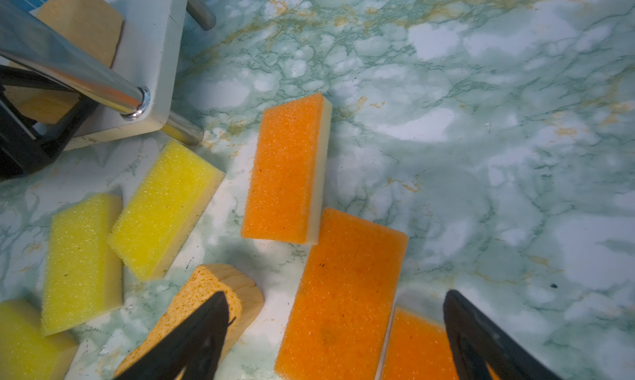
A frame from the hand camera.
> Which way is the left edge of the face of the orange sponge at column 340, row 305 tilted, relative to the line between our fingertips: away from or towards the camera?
away
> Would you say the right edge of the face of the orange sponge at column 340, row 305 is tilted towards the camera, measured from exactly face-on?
yes
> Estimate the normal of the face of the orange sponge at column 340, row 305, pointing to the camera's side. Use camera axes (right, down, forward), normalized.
(-0.34, -0.21, -0.92)
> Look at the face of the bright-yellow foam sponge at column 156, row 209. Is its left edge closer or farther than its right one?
farther
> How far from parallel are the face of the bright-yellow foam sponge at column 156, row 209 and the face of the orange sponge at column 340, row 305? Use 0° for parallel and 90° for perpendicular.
2 deg
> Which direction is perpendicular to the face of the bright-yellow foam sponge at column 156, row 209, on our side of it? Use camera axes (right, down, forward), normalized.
(-0.31, -0.20, -0.93)
